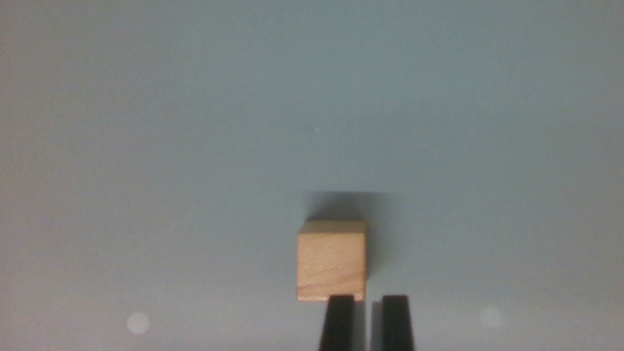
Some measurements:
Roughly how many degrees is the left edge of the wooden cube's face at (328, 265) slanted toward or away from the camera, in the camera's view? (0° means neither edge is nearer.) away from the camera by 4 degrees
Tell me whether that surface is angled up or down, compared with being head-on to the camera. down
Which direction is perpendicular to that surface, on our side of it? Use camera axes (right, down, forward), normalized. [-0.10, 0.15, -0.98]
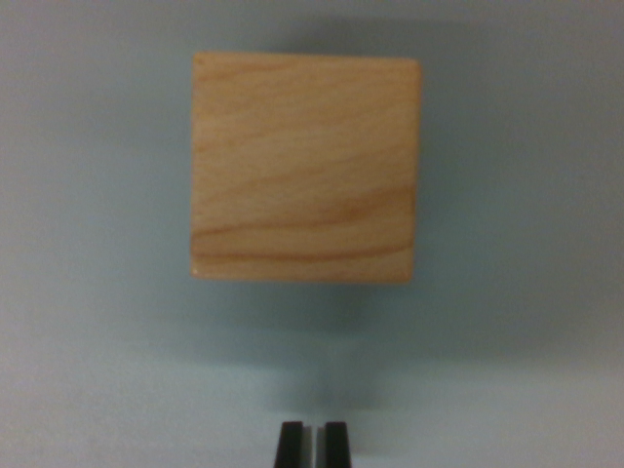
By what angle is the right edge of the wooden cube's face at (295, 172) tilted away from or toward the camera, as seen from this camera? away from the camera by 1 degree
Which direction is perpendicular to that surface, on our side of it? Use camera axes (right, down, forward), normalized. [0.05, 0.12, -0.99]
